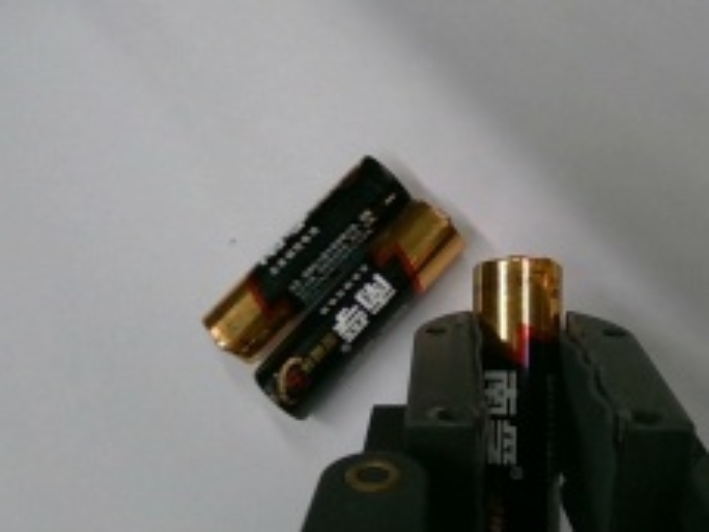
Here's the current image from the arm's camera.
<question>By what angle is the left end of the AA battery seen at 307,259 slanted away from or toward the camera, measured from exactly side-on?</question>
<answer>Away from the camera by 3°</answer>
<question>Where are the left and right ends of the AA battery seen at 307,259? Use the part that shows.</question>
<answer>220,345 and 392,175</answer>
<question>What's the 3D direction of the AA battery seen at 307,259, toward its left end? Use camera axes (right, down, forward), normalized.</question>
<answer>(-0.71, 0.71, 0.00)</answer>
